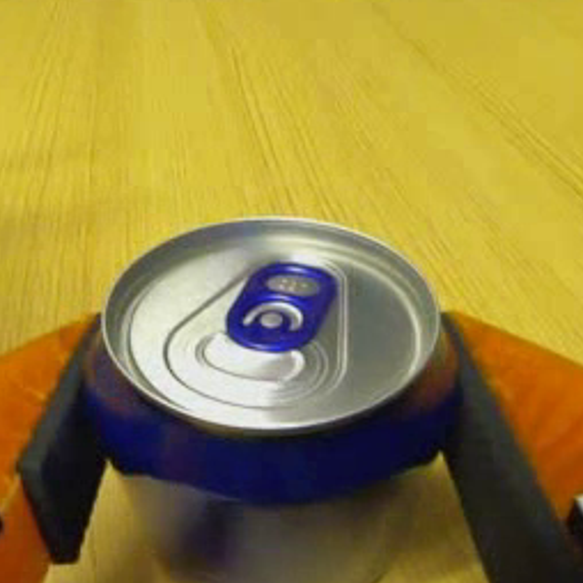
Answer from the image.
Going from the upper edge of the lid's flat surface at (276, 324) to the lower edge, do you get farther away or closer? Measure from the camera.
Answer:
closer
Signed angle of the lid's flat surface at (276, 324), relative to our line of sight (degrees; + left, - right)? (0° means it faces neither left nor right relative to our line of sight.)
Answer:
0
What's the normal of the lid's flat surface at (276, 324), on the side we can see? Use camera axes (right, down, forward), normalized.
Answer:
x=0.01, y=-0.56, z=-0.83
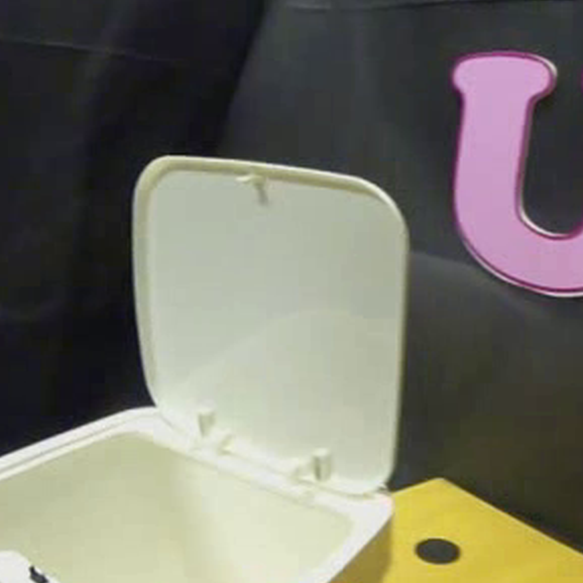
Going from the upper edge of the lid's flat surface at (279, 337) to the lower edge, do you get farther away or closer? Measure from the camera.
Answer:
farther away
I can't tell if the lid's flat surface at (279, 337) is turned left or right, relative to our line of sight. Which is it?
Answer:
left
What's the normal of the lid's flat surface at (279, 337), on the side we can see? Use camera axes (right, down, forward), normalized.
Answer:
x=-0.62, y=0.16, z=-0.77
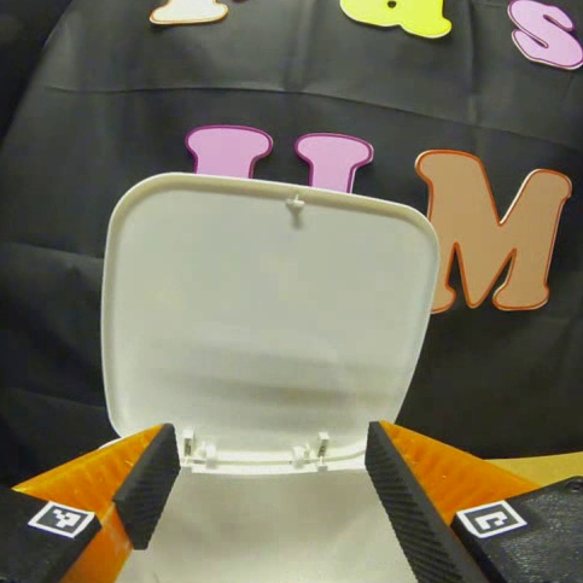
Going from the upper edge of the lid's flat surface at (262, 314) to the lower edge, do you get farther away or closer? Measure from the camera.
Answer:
farther away
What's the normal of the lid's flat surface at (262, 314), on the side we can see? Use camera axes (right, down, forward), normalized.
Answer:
x=0.22, y=0.30, z=-0.93
